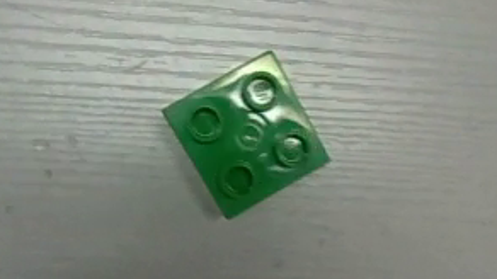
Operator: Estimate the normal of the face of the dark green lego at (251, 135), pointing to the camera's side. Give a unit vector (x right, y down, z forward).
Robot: (0.02, 0.05, -1.00)
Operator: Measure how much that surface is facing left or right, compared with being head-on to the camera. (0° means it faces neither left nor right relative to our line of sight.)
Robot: right by 2 degrees
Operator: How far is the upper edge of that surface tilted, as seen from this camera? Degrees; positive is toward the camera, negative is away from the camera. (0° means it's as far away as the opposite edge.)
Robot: 2
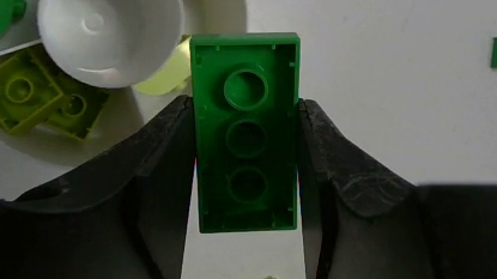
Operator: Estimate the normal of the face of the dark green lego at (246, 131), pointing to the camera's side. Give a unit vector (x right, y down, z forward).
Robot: (0.07, 0.37, -0.93)
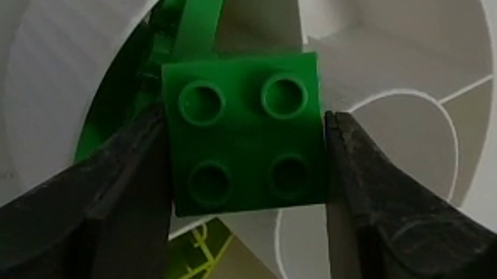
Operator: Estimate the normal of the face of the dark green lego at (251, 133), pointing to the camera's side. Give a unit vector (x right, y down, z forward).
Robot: (0.00, 0.21, -0.98)
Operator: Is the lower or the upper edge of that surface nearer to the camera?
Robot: upper
